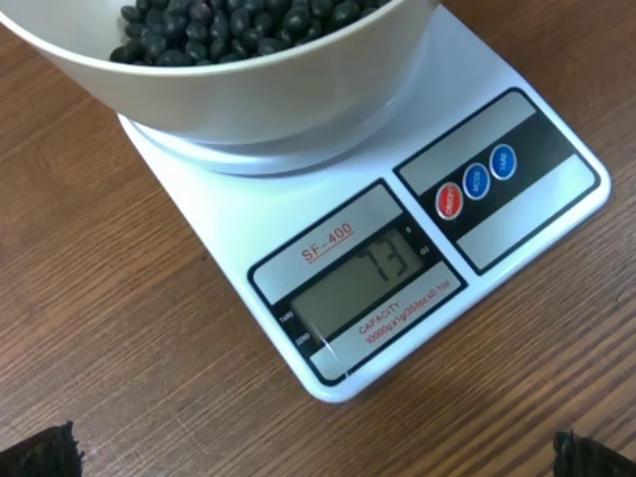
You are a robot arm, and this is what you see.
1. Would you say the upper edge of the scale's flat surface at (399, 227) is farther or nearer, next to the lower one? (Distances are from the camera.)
farther
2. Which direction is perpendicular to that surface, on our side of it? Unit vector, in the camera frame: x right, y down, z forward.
(-0.03, -0.31, -0.95)
